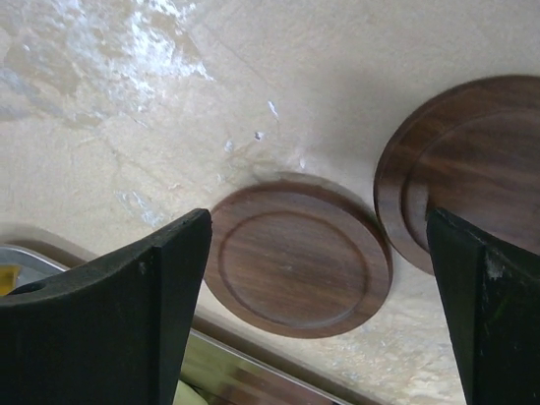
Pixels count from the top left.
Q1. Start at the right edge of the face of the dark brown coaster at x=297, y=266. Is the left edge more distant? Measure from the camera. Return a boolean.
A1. true

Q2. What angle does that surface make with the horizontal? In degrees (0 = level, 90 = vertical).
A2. 2 degrees

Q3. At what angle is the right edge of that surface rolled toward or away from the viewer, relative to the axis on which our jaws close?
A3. 8 degrees toward

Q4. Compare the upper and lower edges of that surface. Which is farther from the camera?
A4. lower

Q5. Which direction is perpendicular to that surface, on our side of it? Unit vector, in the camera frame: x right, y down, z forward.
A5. [-0.25, 0.54, -0.80]

